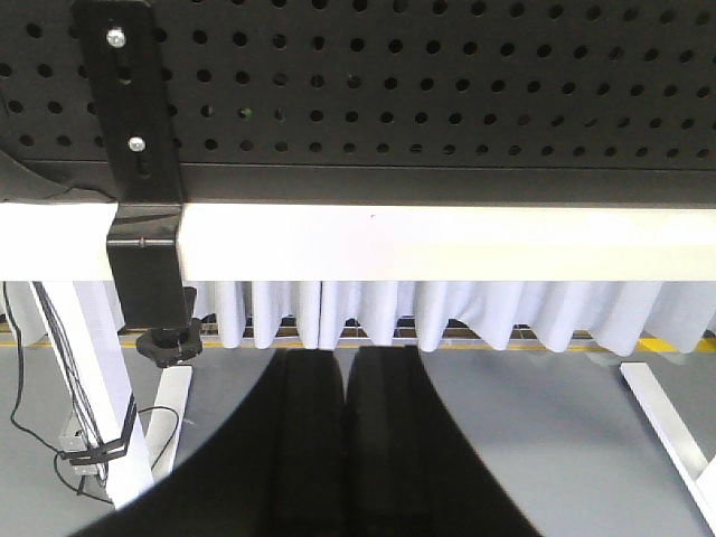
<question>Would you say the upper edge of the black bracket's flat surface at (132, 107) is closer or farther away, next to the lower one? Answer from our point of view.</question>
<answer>closer</answer>
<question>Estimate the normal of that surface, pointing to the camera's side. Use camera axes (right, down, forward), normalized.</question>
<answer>(0.11, 0.63, -0.77)</answer>
